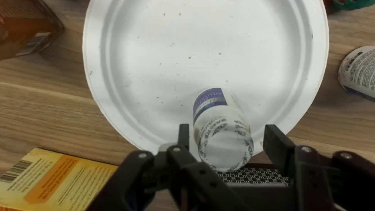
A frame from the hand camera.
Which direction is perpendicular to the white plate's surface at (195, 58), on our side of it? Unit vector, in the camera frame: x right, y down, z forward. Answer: [-0.01, 0.36, -0.93]
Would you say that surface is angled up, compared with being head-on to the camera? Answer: No
